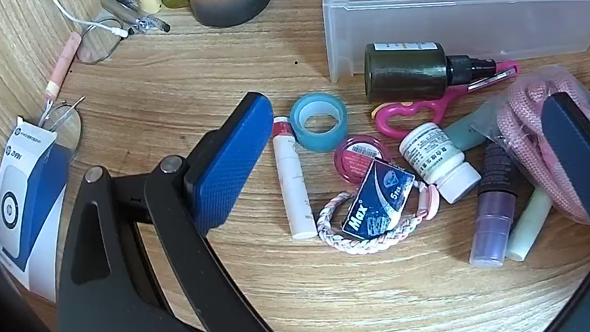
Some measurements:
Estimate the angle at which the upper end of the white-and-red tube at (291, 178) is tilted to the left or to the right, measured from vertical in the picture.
12 degrees to the left
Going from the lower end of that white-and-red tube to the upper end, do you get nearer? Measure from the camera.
no
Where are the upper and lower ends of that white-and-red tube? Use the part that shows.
(279, 116) and (306, 239)
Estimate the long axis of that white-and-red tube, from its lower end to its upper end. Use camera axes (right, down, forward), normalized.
(-0.16, -0.90, 0.42)
